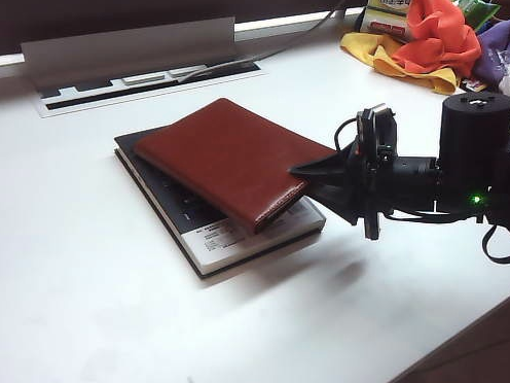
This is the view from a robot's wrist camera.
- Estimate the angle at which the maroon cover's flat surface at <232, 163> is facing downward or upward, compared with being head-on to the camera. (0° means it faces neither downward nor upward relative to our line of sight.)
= upward by 52°
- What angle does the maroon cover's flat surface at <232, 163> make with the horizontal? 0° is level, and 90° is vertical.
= 12°
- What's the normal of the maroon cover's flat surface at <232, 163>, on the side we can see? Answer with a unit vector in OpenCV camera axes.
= [-0.07, -0.75, -0.66]
